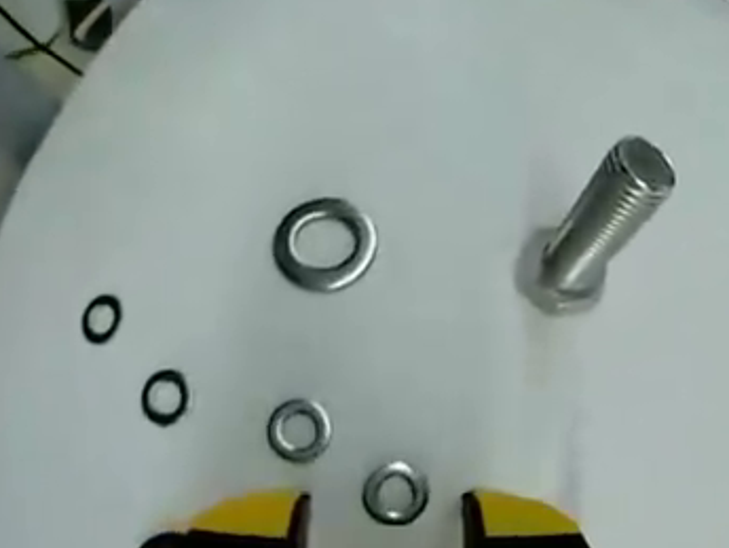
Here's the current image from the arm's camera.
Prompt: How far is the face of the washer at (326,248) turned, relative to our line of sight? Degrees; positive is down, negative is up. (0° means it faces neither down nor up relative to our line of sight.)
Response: -29

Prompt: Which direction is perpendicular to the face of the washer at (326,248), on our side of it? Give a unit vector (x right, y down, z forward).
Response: (0.01, -0.44, -0.90)

